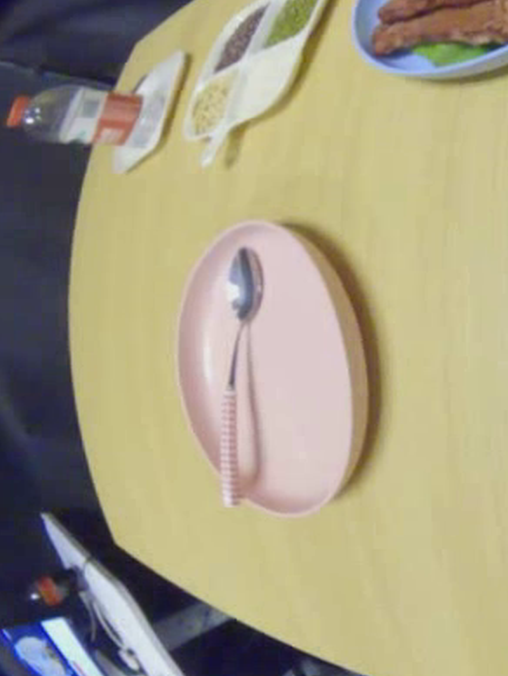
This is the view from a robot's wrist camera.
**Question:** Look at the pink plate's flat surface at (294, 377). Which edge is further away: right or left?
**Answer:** Left.

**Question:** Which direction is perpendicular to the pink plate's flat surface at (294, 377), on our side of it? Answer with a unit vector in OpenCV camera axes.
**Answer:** (-0.80, 0.06, -0.59)

